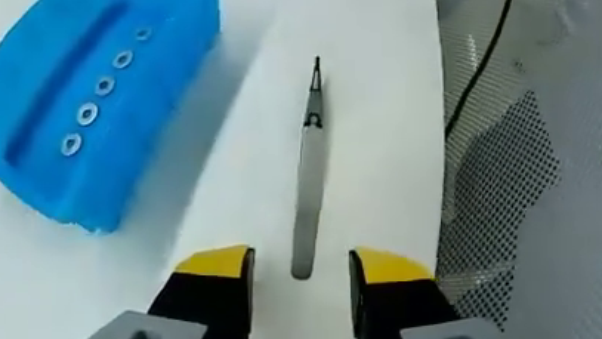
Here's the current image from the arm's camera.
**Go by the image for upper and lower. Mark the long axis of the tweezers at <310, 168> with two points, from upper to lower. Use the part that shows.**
<318, 57> and <302, 279>

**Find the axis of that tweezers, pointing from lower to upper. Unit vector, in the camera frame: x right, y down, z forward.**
x=0.08, y=-0.94, z=0.34

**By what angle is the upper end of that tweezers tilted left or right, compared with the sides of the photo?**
4 degrees right.

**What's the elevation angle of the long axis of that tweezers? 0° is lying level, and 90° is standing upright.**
3 degrees.

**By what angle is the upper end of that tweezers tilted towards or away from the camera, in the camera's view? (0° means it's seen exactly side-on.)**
23 degrees away.

